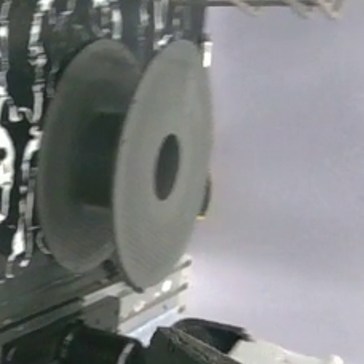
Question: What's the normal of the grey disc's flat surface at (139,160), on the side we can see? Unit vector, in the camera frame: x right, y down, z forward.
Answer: [0.93, 0.14, -0.33]

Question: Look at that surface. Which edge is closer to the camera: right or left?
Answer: the left edge

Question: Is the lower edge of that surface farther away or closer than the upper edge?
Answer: farther away

